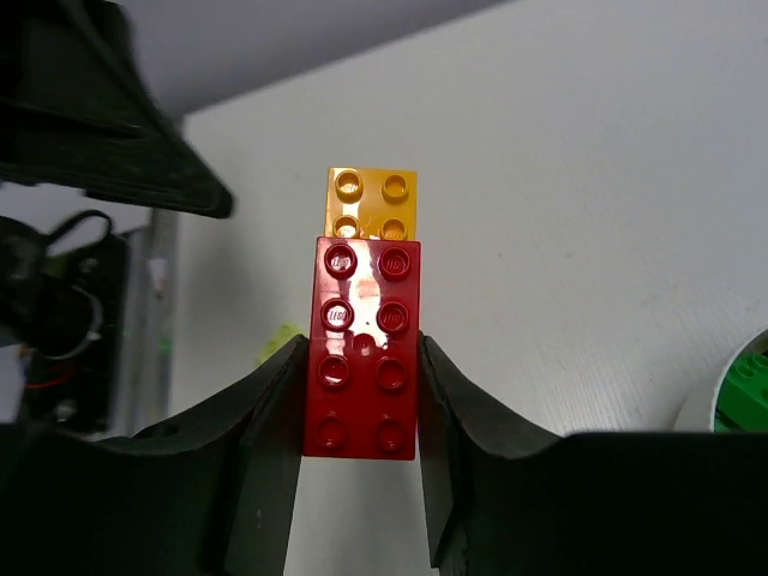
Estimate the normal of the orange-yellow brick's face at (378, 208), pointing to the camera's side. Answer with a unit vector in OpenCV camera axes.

x=-0.06, y=-0.32, z=-0.95

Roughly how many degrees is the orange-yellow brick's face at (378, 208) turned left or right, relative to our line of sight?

5° left.

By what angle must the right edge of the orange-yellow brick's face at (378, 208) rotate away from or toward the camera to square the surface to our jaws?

Turn it 4° away from the camera.

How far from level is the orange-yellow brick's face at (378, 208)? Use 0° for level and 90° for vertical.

14°.

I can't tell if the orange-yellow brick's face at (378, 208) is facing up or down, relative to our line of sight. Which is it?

Up.

